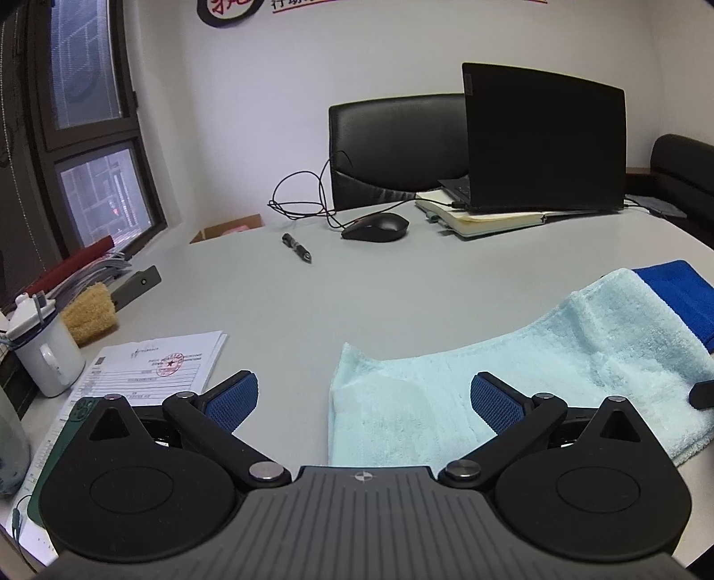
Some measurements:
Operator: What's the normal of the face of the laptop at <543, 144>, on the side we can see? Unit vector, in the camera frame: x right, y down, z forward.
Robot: (0.02, 0.45, -0.89)
